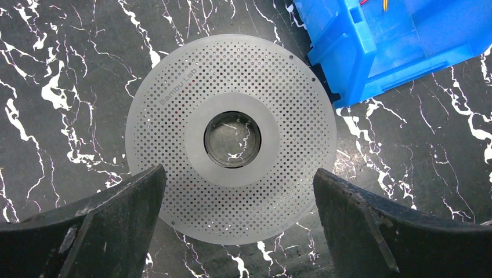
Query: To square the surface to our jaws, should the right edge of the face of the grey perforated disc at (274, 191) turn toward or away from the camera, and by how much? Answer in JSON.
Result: {"turn": "toward", "degrees": 2}
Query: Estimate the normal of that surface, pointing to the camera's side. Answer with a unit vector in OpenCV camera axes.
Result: x=0.05, y=-0.01, z=-1.00
